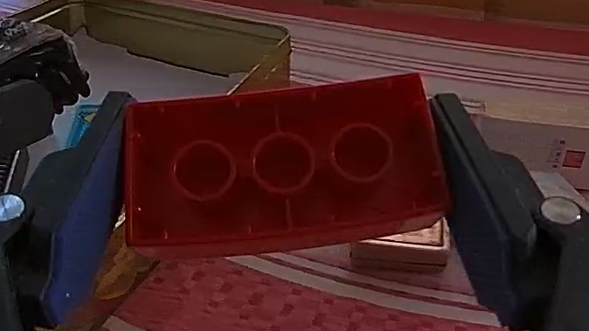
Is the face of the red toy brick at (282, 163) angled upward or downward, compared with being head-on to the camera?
Up.

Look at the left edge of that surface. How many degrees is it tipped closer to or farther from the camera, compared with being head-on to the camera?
3° farther.

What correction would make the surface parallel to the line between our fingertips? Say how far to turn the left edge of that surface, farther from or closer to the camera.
Turn it 3° closer to the camera.

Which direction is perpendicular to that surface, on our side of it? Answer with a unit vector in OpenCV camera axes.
[-0.02, -0.22, -0.97]

